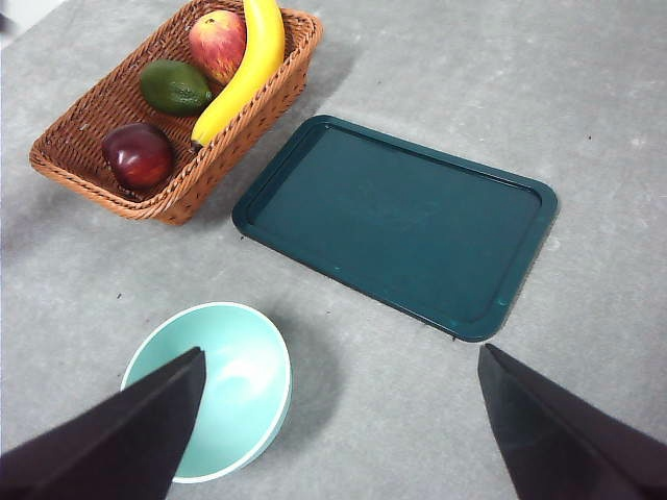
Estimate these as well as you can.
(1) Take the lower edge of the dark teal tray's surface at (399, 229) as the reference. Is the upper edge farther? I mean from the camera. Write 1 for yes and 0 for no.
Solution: 1
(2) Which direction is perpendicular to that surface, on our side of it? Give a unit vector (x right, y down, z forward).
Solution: (-0.18, -0.52, -0.83)
